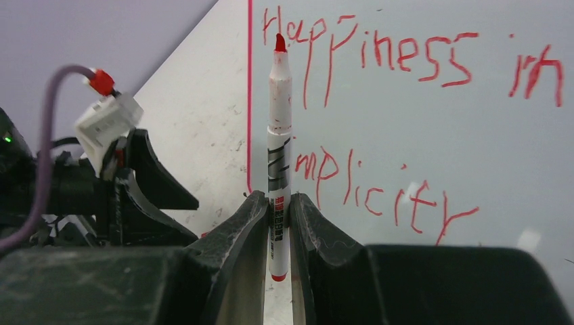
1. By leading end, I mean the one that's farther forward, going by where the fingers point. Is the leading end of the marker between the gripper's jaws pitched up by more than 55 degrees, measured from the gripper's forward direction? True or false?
True
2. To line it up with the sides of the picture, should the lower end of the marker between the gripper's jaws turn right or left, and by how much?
Turn it right by 1 degree
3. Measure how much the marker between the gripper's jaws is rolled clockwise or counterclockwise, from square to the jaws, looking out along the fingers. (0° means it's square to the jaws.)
Clockwise by 1 degree
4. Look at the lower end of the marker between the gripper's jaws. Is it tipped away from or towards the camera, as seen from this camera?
Away
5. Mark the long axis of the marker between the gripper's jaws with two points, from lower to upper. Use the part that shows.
(278,281) and (282,34)
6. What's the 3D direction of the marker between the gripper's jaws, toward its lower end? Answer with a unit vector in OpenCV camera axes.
[-0.03, 0.90, 0.44]
